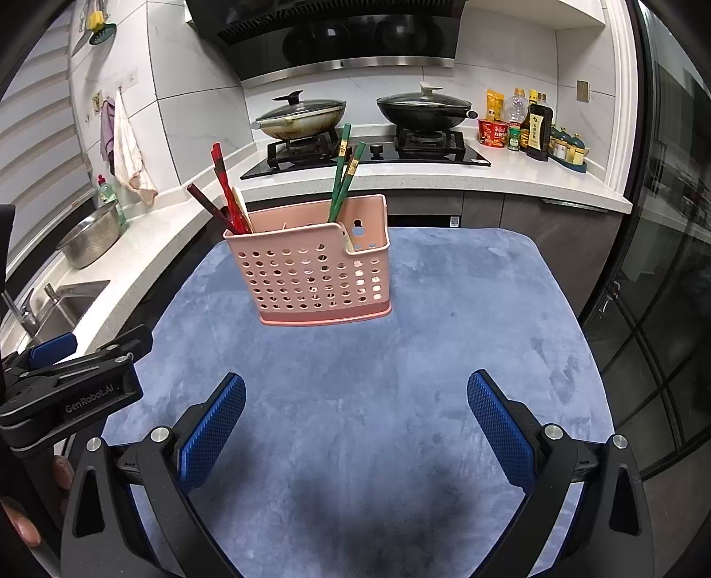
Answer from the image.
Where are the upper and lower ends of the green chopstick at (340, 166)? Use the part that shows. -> (347, 123) and (333, 209)
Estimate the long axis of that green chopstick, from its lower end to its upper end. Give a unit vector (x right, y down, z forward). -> x=0.17, y=-0.88, z=-0.44
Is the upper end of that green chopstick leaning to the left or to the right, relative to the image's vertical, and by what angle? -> to the right by 10°
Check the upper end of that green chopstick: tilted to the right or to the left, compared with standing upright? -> to the right
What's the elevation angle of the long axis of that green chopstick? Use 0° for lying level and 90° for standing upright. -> 68°
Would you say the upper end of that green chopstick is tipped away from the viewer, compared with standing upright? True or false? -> true
